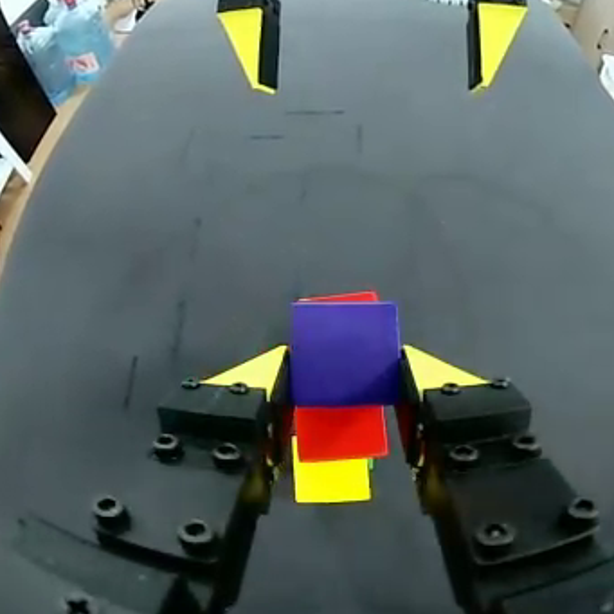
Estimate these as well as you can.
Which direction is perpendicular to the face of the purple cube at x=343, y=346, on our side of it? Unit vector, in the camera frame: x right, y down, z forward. [-0.05, -0.48, -0.87]
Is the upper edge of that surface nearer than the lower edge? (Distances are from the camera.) nope
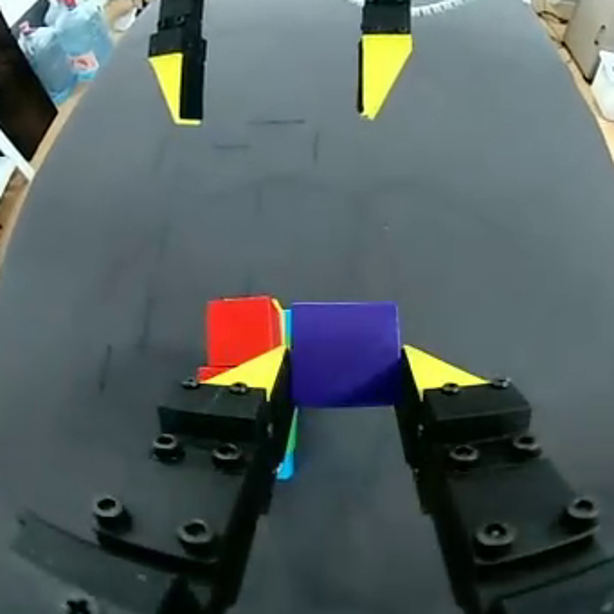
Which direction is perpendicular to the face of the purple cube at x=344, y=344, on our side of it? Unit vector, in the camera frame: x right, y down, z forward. [-0.06, -0.38, -0.92]
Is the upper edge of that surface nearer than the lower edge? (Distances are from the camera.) nope
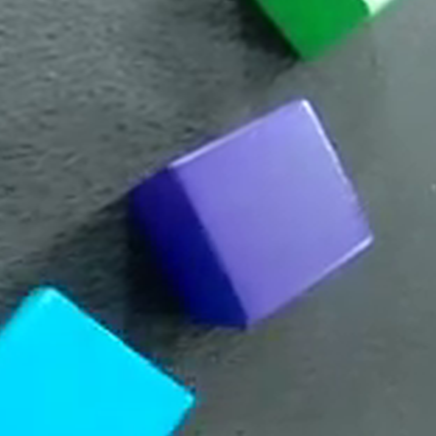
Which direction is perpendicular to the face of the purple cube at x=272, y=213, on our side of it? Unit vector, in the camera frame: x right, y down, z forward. [0.38, -0.13, -0.91]
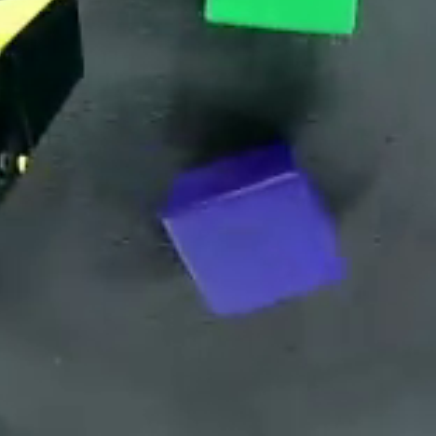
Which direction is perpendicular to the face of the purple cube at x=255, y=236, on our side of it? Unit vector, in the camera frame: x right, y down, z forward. [-0.05, 0.39, -0.92]
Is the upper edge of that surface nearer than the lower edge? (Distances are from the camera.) yep
